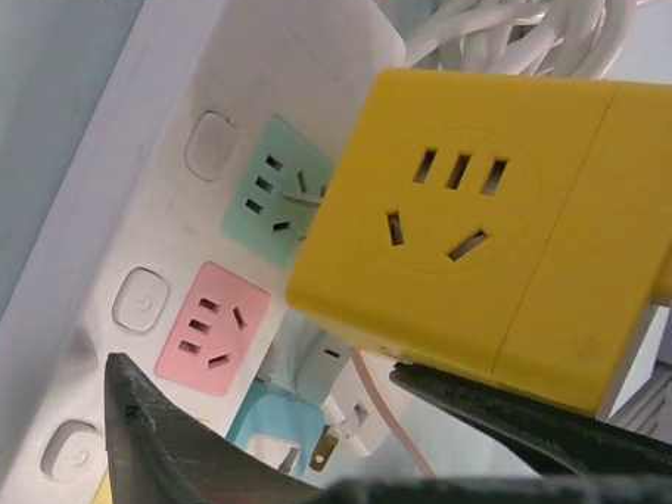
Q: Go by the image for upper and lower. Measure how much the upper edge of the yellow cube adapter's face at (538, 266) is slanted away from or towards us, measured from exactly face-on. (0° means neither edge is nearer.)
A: 15 degrees away
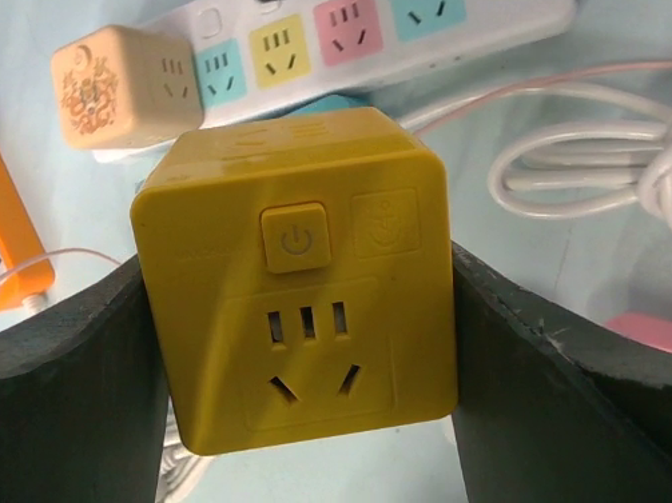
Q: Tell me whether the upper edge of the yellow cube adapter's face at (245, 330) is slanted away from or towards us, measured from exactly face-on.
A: Towards
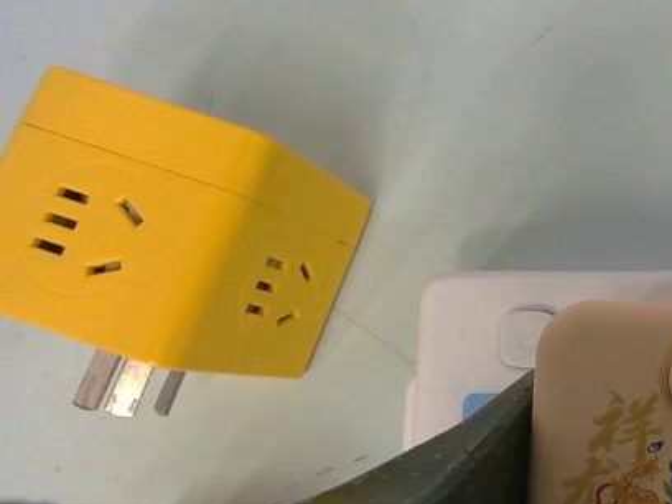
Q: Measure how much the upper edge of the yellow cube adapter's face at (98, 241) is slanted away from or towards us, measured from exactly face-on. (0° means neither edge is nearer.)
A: 16 degrees away
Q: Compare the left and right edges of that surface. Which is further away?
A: Left
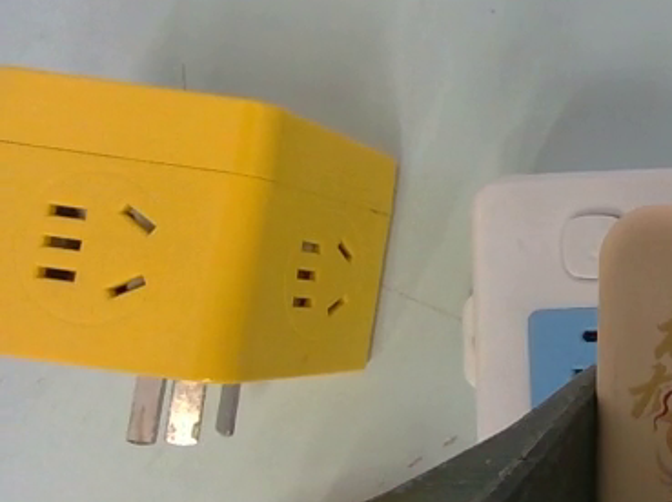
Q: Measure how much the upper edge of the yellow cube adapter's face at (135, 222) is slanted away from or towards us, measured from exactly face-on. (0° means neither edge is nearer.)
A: 9 degrees away
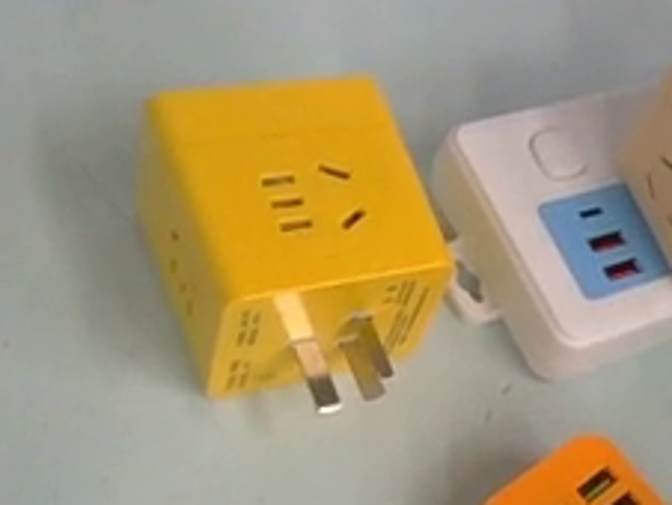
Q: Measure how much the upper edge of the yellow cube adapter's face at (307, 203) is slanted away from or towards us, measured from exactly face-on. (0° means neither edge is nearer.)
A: 31 degrees away
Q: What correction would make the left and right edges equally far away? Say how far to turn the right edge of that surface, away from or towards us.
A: Turn it 10 degrees towards us
